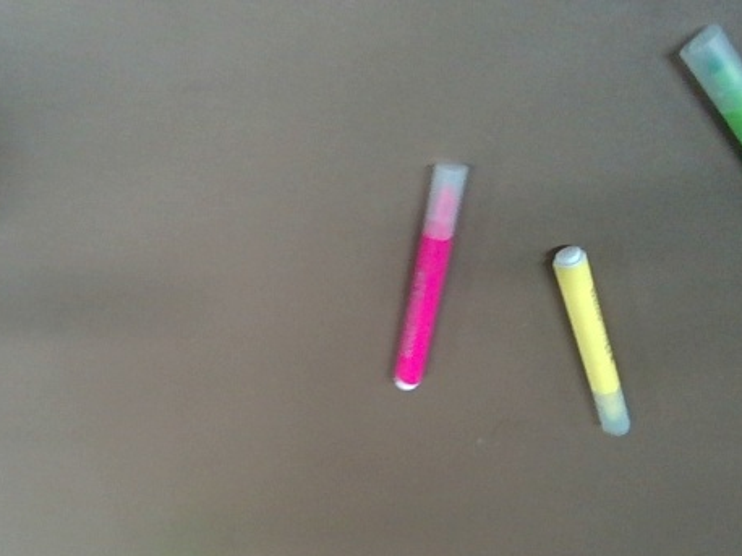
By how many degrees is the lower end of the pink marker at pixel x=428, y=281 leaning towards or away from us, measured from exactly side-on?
away from us by 23 degrees
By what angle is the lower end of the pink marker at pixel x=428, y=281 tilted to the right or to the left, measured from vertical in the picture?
to the left by 12 degrees
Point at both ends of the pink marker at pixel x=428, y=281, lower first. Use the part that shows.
x=404, y=390 and x=453, y=164
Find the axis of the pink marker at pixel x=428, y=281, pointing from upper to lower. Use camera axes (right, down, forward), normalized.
(-0.13, 0.91, 0.39)
